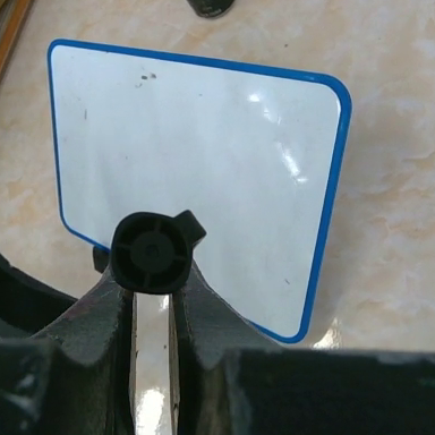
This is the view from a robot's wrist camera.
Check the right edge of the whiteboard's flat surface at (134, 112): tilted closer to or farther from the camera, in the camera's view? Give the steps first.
Normal (right, down, forward): x=-0.62, y=0.25, z=-0.75
Result: closer
